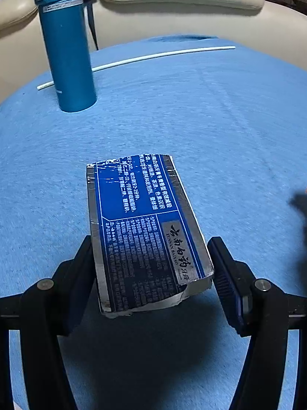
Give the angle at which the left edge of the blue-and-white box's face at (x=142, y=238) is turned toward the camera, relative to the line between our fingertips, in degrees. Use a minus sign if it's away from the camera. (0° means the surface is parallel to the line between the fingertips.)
-4
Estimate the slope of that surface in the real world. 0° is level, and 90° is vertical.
4°
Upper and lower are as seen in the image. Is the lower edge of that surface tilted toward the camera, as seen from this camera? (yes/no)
Yes
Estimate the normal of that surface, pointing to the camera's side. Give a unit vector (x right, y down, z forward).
x=-0.05, y=-0.59, z=-0.81
